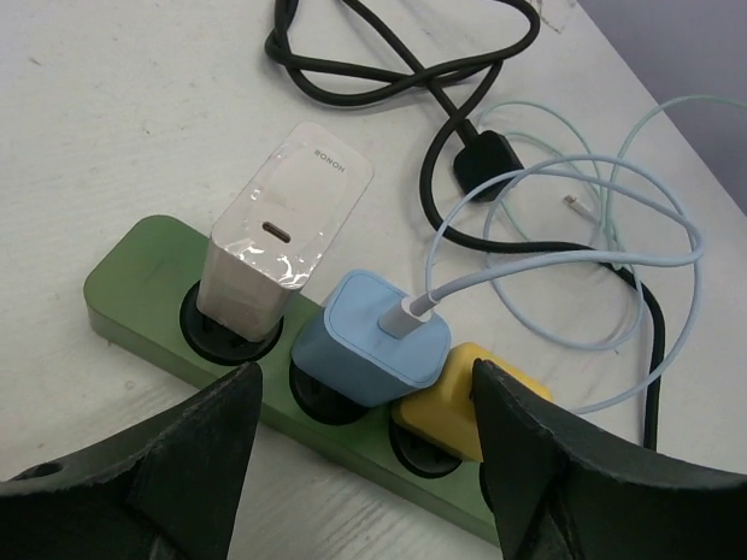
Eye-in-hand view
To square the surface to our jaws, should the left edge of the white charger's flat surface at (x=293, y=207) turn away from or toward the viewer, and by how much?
turn it 24 degrees away from the viewer

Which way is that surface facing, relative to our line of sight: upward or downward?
up

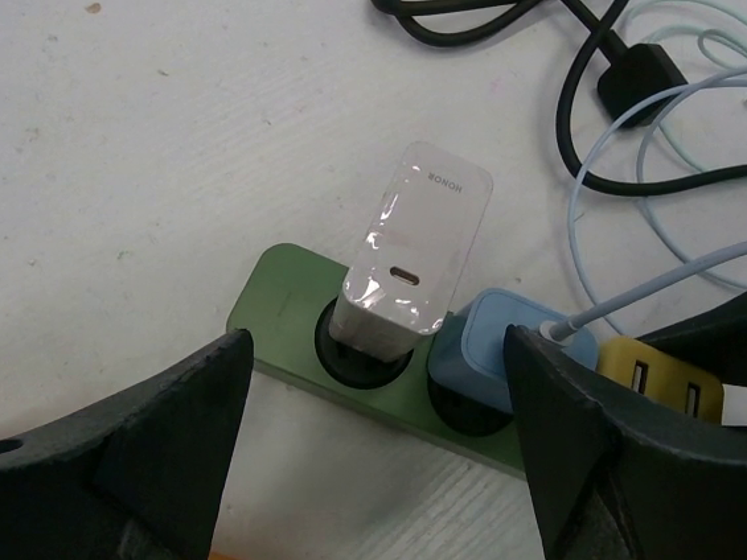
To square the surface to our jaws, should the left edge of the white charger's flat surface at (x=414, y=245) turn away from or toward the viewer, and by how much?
turn it 9 degrees away from the viewer

